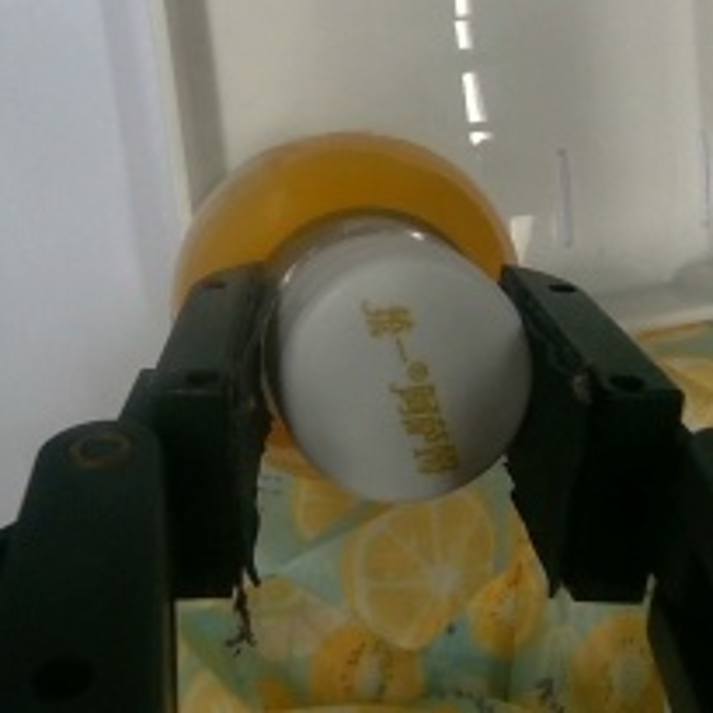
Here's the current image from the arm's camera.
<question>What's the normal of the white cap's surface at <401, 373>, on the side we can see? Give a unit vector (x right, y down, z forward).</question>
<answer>(0.13, 0.17, -0.98)</answer>
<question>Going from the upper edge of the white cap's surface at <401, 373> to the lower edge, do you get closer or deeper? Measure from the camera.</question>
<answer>Deeper.</answer>
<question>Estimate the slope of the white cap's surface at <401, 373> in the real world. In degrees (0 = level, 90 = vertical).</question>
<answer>5°.</answer>
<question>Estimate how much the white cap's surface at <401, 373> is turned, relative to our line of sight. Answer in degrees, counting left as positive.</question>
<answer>-11</answer>
